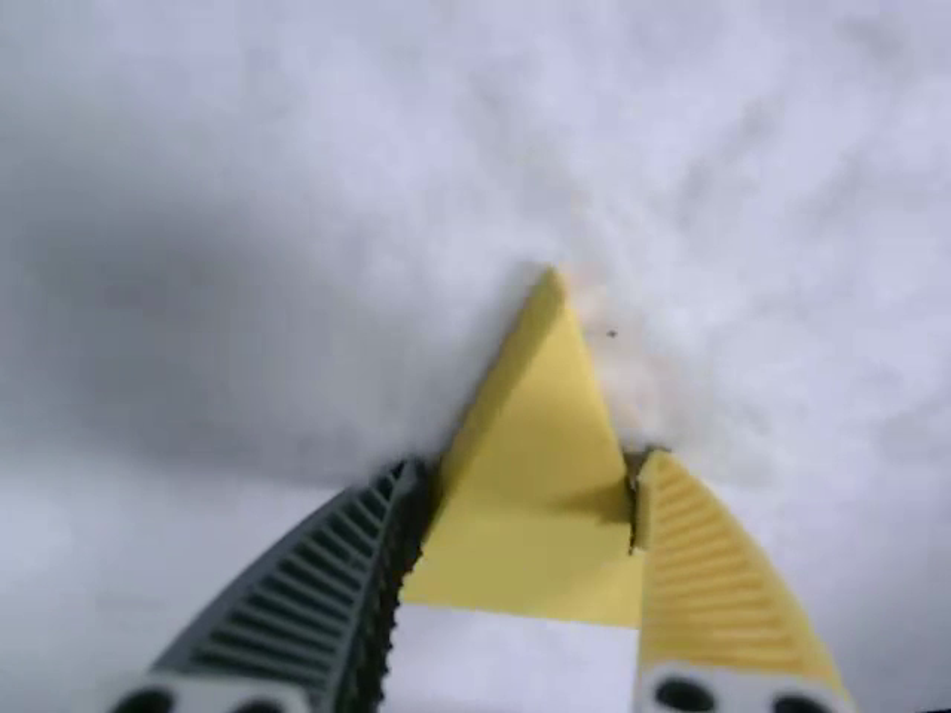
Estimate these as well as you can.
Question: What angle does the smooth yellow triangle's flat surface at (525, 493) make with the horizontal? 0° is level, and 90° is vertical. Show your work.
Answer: Normal (right, down, forward): (0.10, 0.53, -0.84)
Up: (0.05, 0.64, -0.77)
Result: 8°

